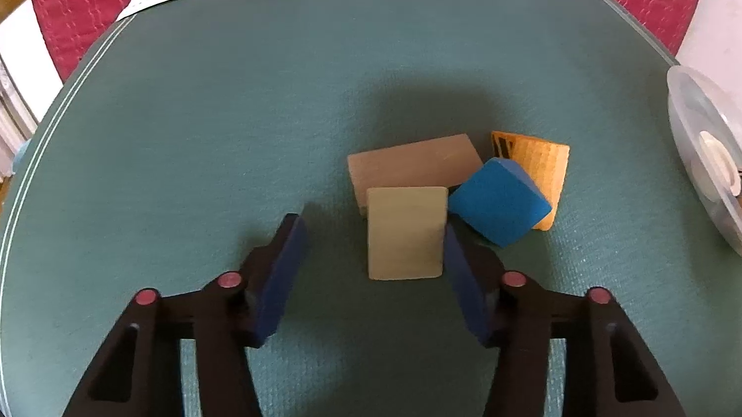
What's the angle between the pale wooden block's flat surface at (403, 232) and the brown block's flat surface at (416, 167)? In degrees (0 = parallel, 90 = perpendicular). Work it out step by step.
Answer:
Normal (right, down, forward): [-0.10, 0.22, -0.97]
Other normal: [0.00, -0.43, -0.90]
Result: 39 degrees.
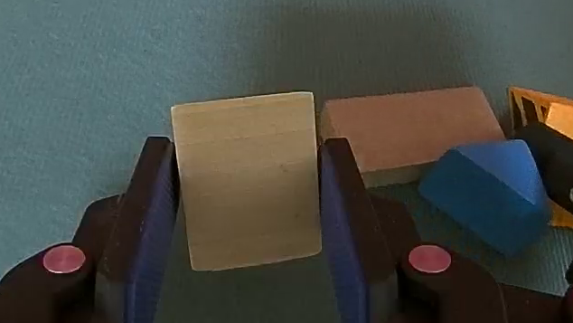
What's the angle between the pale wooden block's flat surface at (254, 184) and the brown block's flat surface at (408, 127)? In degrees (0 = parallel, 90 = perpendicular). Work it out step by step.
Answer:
Normal (right, down, forward): [0.15, 0.34, -0.93]
Other normal: [0.16, -0.48, -0.86]
Result: 48 degrees.
